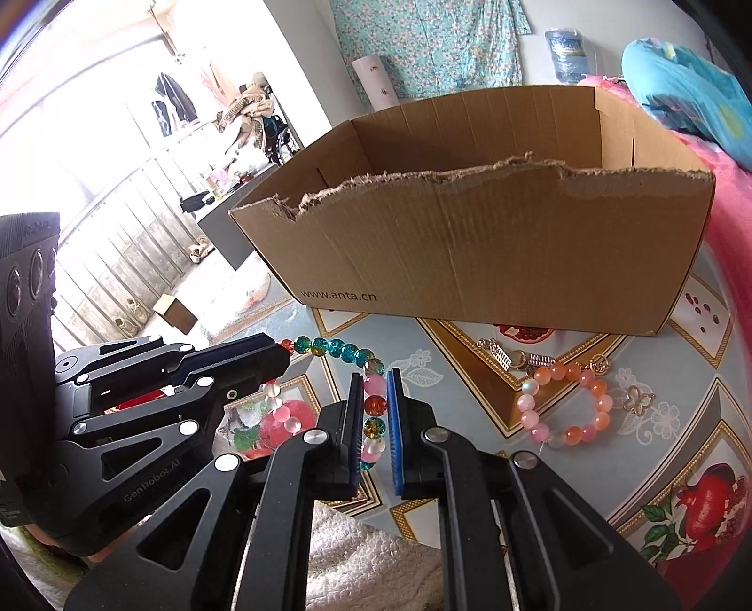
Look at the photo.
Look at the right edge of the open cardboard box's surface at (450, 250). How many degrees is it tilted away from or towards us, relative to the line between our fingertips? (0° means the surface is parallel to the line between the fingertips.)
towards us by 22°
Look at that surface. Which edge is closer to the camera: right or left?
the right edge
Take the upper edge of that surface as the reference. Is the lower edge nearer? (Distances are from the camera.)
no
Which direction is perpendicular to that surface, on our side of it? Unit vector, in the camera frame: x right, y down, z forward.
(-0.37, 0.77, -0.52)
